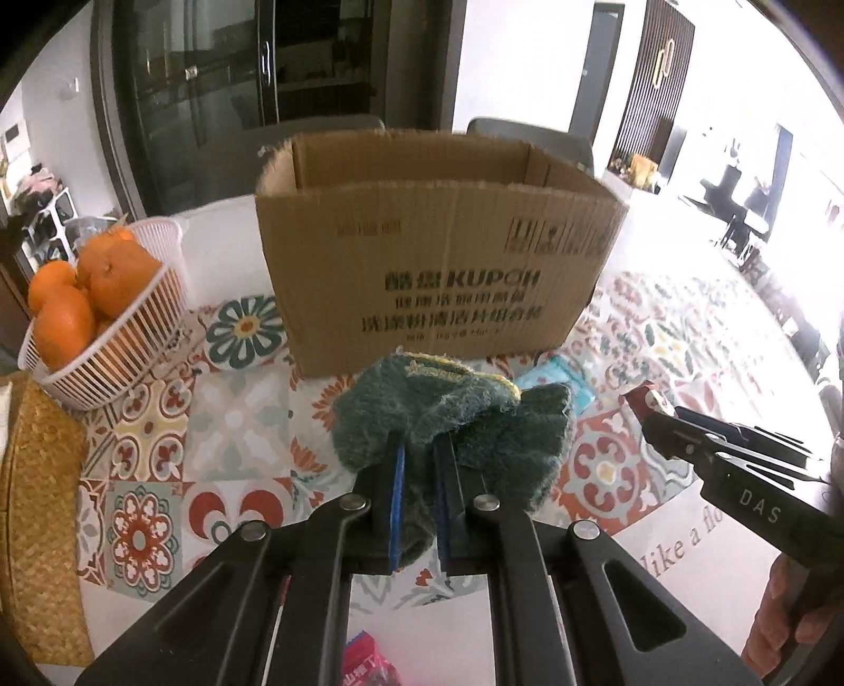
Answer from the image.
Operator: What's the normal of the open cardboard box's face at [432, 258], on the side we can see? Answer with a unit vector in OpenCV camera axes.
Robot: (0.19, 0.75, -0.63)
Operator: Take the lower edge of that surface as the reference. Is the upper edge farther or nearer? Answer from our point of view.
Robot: Nearer
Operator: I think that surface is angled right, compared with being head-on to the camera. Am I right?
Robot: Yes
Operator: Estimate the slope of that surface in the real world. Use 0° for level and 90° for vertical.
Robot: 89 degrees
